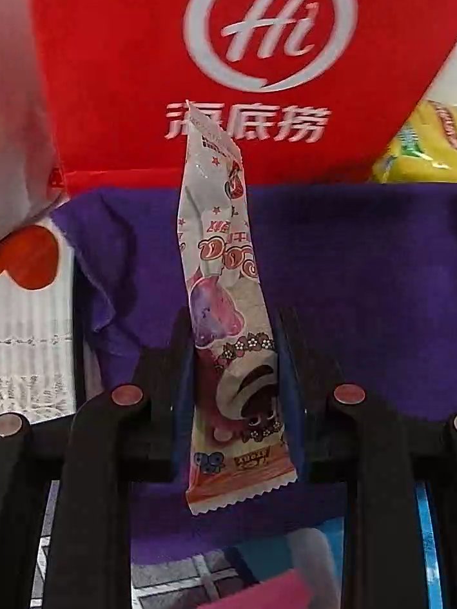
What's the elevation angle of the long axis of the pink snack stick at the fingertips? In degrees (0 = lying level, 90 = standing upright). 16°
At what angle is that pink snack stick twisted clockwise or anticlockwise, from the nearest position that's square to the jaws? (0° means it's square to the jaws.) Anticlockwise by 6°
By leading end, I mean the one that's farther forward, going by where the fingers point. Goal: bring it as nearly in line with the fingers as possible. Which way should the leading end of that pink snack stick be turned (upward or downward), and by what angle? Turn it down by 56°
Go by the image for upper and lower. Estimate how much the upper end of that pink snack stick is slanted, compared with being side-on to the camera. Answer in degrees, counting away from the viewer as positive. 8
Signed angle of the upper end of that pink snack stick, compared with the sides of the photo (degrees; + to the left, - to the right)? 5
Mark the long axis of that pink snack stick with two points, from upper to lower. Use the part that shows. (208, 103) and (243, 510)
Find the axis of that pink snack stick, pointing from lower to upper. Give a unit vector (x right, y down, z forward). [-0.08, -0.99, 0.11]
